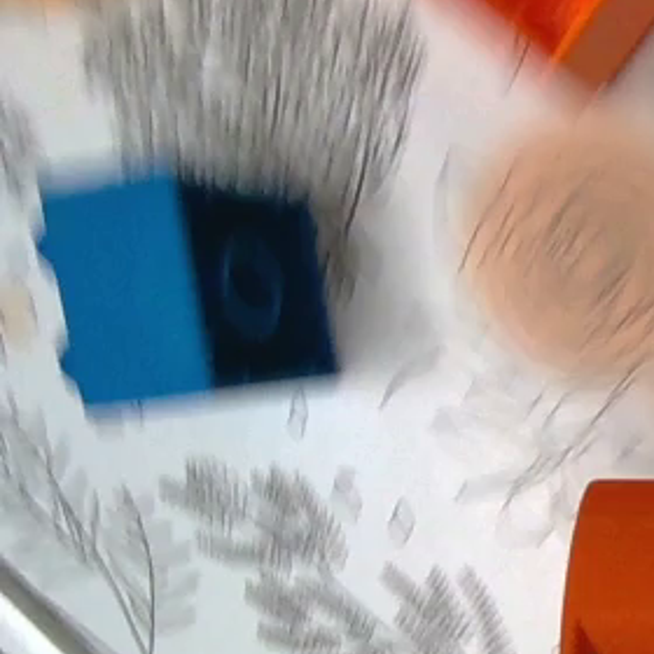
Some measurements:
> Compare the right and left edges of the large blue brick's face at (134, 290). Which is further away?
left
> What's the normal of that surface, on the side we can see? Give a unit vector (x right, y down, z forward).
[-0.55, 0.02, -0.84]
